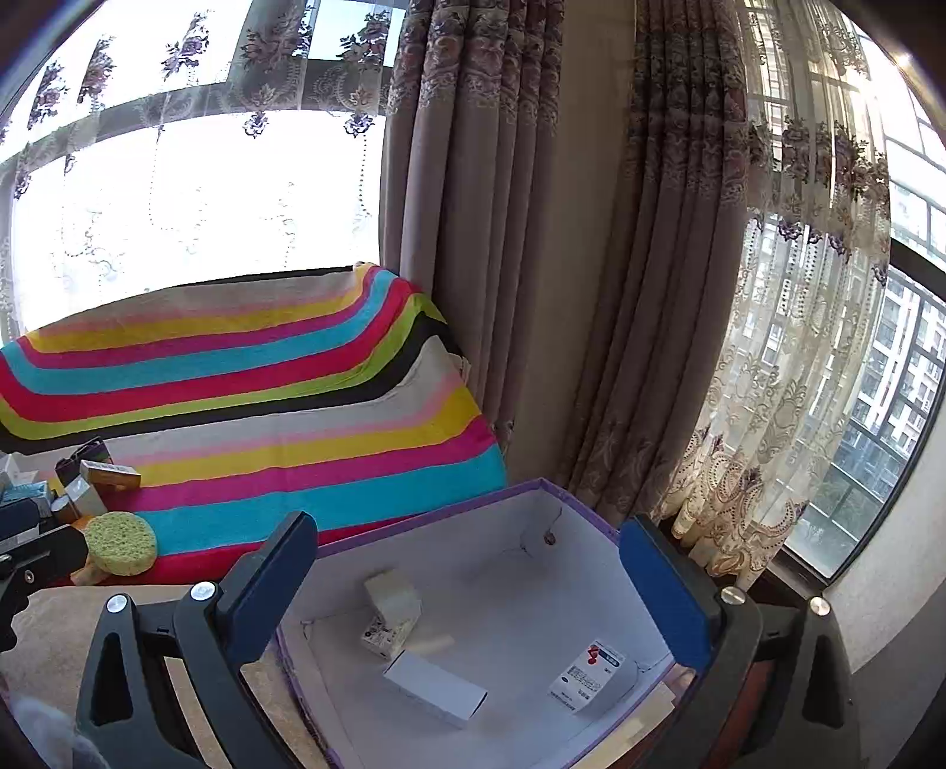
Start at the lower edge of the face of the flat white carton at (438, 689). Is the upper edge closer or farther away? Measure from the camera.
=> farther away
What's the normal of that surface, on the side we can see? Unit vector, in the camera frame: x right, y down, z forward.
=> (0.14, -0.91, -0.40)
